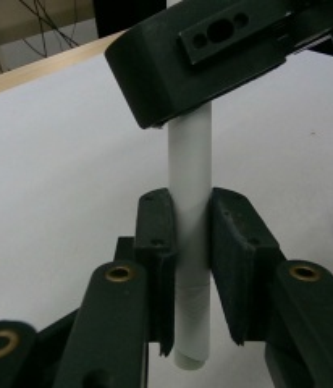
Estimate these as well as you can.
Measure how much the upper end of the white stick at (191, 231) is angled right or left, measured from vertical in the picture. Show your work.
Ends: upper (188, 103); lower (194, 369)
Result: 1 degree left
